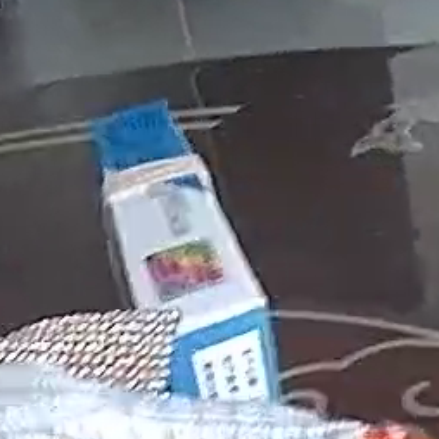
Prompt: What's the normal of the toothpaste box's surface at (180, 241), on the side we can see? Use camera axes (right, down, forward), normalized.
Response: [-0.23, -0.88, -0.41]

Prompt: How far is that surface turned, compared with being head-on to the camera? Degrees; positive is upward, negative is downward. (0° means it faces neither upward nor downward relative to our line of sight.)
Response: 64

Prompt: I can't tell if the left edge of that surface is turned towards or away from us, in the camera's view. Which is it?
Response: Away.

